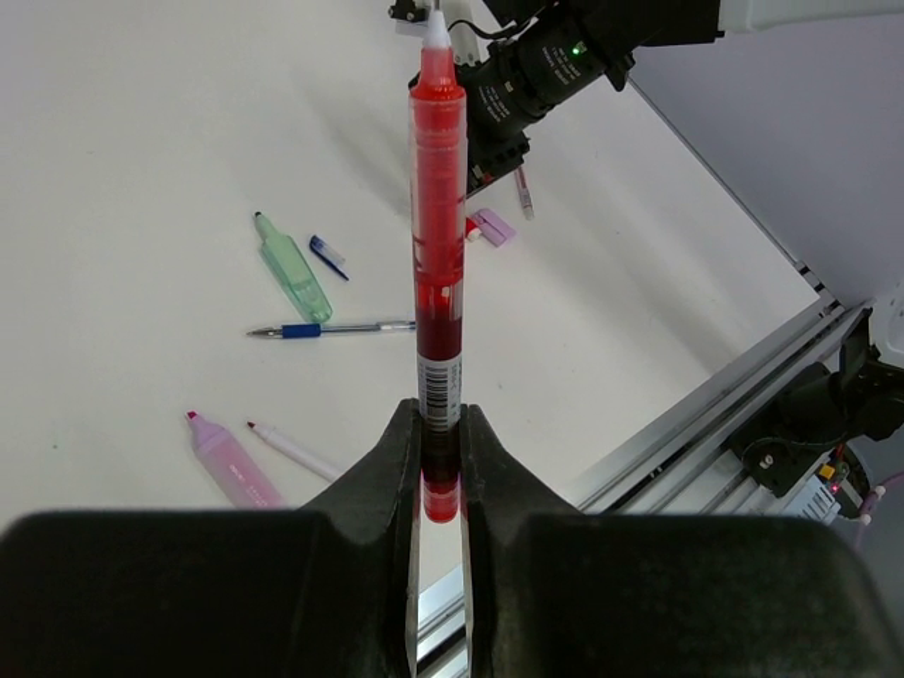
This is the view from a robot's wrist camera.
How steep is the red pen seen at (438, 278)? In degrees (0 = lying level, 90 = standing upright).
57°.

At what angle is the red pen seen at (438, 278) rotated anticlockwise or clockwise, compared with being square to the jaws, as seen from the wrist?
0°.

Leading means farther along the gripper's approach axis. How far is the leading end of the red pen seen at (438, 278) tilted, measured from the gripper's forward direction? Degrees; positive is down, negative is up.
-74

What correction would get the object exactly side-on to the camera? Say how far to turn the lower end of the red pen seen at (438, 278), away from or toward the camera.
Turn it toward the camera by 33°.

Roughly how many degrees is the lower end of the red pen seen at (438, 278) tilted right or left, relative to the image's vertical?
0°.

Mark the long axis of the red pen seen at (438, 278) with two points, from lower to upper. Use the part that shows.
(439, 521) and (437, 10)

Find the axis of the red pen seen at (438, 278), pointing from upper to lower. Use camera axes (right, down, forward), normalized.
(-0.01, 0.84, 0.54)

